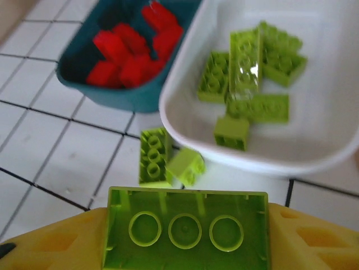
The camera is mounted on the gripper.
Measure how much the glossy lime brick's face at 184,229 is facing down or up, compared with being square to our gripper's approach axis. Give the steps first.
Normal (right, down, forward): (-0.04, -0.26, -0.96)
Fingers: (0.00, -0.44, 0.90)
Result: 41 degrees up
